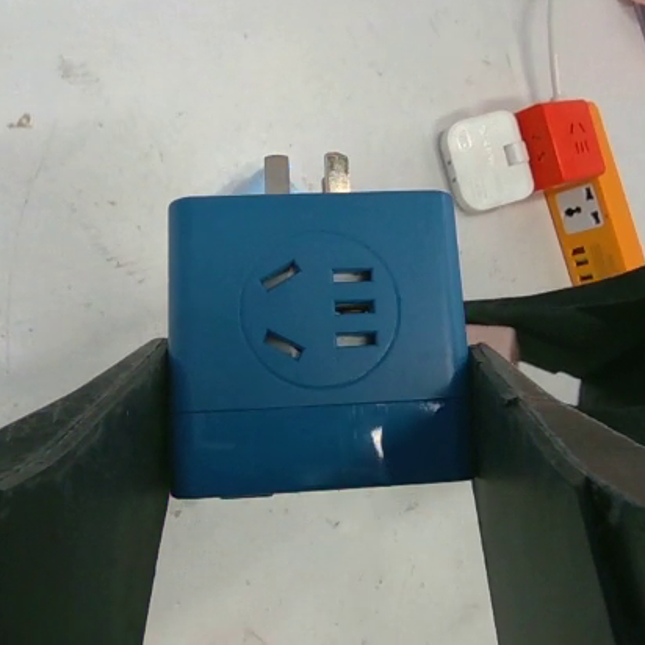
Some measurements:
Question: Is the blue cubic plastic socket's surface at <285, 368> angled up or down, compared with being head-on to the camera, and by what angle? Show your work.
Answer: Normal (right, down, forward): x=0.05, y=-0.13, z=-0.99
Result: Up by 4°

